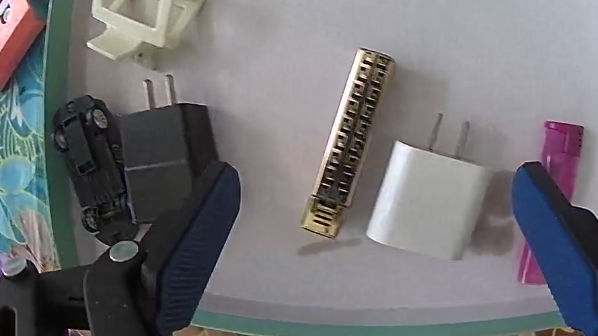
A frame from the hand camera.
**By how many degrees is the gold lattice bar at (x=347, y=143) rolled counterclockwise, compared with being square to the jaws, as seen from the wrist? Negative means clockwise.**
-19

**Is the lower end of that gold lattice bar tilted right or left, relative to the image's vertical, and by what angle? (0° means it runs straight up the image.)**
left by 18 degrees

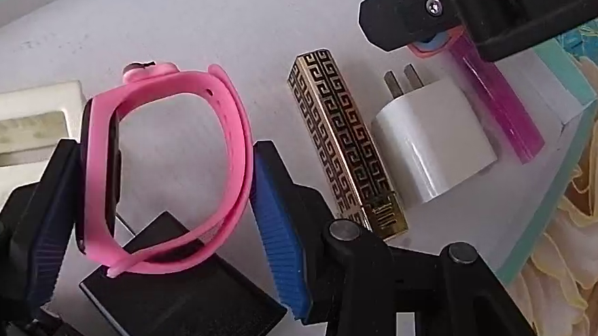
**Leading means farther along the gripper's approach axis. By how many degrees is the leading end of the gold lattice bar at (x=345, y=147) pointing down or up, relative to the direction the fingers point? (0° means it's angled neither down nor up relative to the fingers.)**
up by 38 degrees

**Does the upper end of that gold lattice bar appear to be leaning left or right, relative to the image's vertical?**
left

